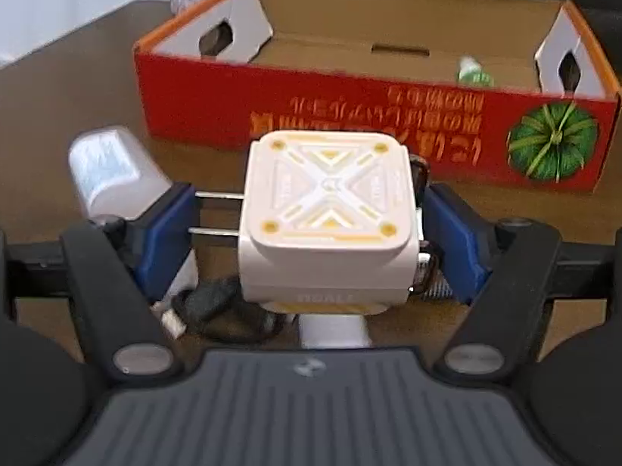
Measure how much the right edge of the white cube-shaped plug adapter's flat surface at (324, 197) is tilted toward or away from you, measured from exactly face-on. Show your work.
Normal (right, down, forward): [0.01, -0.62, -0.78]
Result: 2° away from me.
